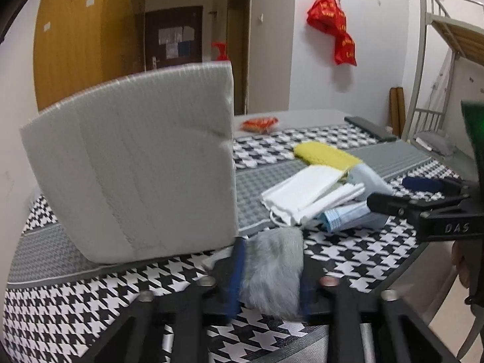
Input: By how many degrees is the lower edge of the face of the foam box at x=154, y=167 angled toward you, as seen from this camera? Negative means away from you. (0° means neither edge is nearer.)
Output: -29
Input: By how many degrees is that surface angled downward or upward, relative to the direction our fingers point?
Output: Downward by 22 deg.
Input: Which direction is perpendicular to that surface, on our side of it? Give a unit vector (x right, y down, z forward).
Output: [0.24, 0.54, -0.81]
